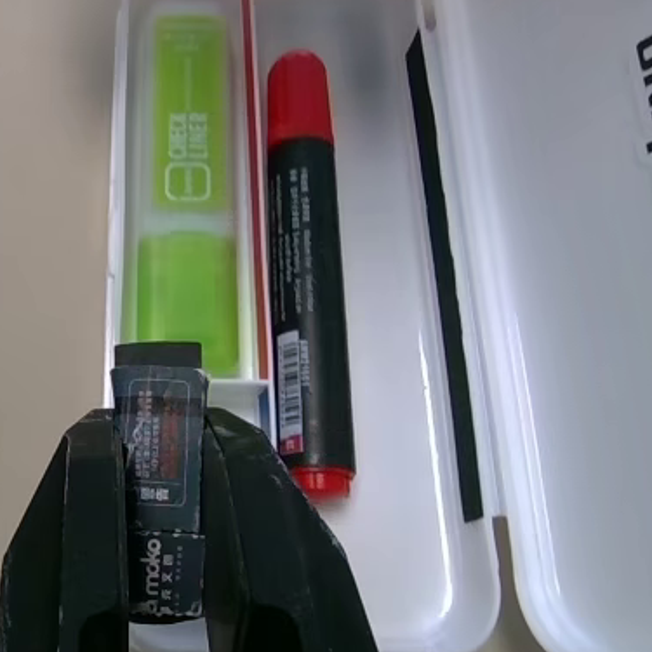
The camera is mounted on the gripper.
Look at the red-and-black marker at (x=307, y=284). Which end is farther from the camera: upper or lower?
Upper
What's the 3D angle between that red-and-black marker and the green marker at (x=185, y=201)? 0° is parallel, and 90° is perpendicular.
0°
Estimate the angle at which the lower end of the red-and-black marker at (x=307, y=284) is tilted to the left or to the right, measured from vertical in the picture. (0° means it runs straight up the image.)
3° right
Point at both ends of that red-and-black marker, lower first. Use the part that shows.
(x=316, y=499) and (x=295, y=51)
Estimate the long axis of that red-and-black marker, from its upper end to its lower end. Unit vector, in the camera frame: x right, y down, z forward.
[0.06, 0.93, -0.37]
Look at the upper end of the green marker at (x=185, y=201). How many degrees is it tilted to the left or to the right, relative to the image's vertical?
0°
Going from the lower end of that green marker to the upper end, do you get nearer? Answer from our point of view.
No
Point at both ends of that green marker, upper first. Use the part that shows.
(x=186, y=2) and (x=184, y=377)
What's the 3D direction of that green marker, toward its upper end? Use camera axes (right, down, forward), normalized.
[-0.06, -0.93, 0.37]
